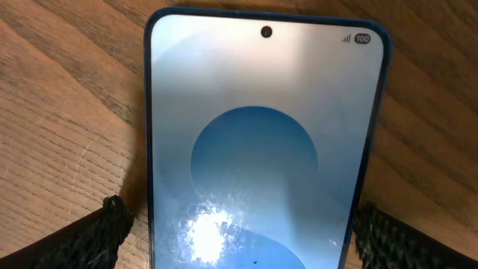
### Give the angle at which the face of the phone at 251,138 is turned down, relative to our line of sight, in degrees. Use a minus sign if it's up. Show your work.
Normal (right, down, forward): [-0.03, 0.23, -0.97]
Result: 14

